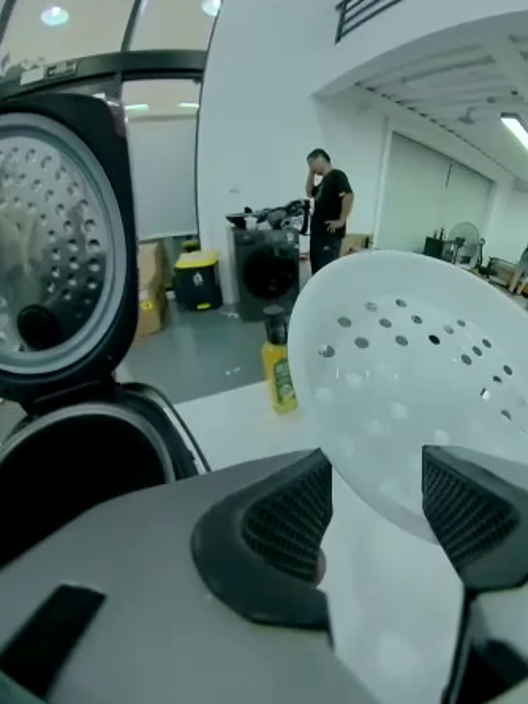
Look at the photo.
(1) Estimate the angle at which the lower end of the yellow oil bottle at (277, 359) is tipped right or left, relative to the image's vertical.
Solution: 5° right
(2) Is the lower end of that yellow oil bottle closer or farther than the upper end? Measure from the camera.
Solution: farther
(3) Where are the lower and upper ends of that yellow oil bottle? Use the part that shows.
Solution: (283, 412) and (273, 306)
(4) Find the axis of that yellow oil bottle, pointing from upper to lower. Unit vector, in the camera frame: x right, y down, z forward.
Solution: [0.10, 0.88, 0.46]
